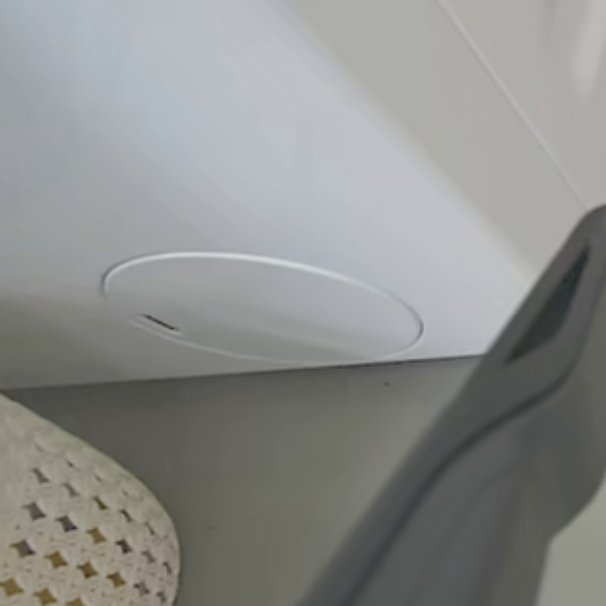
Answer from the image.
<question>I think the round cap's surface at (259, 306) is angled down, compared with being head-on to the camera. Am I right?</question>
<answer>Yes</answer>
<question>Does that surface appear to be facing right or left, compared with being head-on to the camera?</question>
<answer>Left</answer>
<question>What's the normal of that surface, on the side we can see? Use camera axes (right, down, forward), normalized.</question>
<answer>x=-0.22, y=0.91, z=-0.35</answer>
